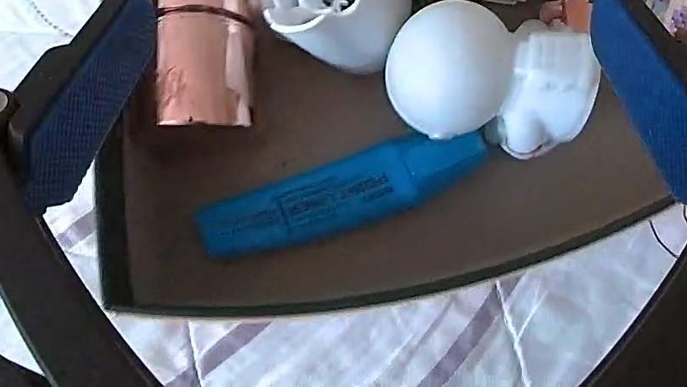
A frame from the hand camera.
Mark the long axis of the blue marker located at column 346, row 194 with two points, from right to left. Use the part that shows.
column 488, row 134 and column 199, row 236
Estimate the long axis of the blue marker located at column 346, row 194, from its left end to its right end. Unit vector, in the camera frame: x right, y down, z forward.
x=0.93, y=-0.36, z=-0.03
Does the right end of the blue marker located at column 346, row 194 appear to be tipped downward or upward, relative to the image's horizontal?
upward
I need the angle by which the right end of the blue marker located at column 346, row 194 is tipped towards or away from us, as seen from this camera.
2° towards us
